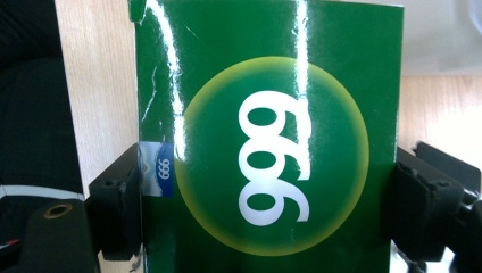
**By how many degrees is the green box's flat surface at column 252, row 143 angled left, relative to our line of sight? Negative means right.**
-4

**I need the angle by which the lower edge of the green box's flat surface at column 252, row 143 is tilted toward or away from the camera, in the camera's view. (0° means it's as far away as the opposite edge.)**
8 degrees away.

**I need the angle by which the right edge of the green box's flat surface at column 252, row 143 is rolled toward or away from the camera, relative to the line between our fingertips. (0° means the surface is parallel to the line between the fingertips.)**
0 degrees.

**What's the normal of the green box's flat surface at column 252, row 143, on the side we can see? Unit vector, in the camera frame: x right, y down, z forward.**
(0.01, 0.11, -0.99)

